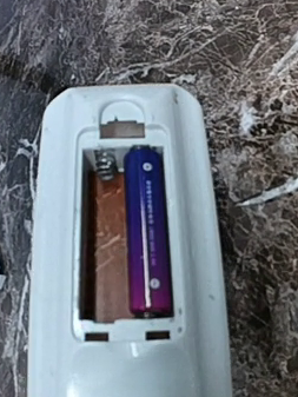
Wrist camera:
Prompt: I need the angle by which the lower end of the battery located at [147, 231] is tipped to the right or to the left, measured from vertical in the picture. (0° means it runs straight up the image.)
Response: 4 degrees right.

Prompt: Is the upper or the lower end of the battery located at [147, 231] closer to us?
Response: Lower.

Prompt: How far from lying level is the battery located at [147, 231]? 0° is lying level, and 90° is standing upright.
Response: 5 degrees.

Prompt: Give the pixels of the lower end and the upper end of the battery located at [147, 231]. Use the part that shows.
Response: [153, 317] and [141, 146]

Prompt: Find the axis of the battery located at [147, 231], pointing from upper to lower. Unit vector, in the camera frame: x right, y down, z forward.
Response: [0.07, 0.90, -0.44]

